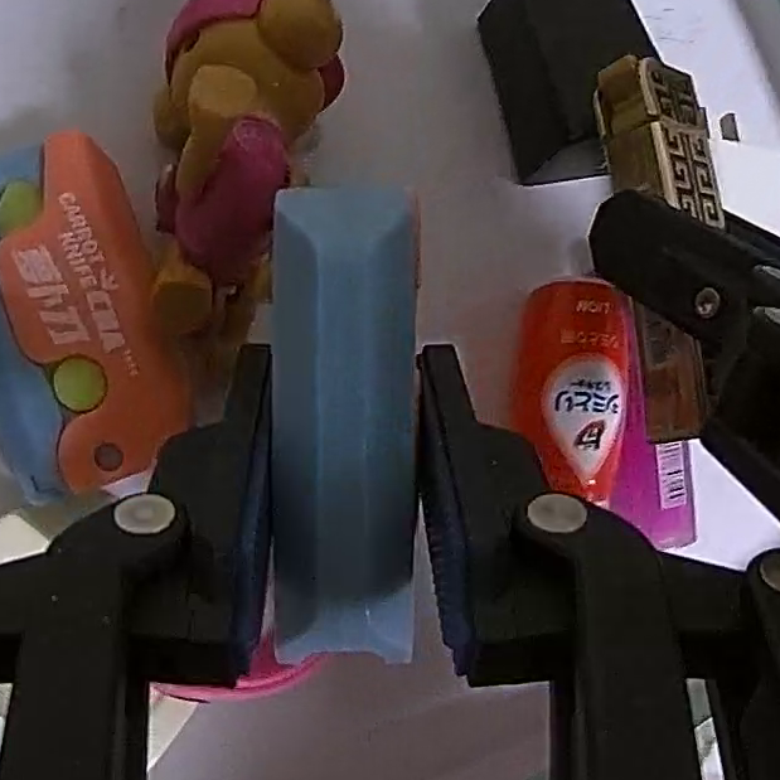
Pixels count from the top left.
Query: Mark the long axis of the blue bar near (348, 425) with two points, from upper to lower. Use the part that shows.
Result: (350, 185) and (345, 662)
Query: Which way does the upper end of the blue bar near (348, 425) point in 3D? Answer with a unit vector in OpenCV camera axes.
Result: x=0.01, y=-0.98, z=-0.17
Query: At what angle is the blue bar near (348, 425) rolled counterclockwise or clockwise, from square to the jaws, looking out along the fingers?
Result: 0°.
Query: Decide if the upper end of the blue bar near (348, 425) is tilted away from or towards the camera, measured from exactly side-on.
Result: Towards.
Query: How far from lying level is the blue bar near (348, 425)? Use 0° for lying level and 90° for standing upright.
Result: 13°.
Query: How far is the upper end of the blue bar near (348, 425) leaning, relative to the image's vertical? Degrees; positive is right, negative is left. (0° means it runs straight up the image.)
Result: 1
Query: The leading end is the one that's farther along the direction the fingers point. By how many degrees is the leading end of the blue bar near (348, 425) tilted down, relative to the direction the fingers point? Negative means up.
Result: -69
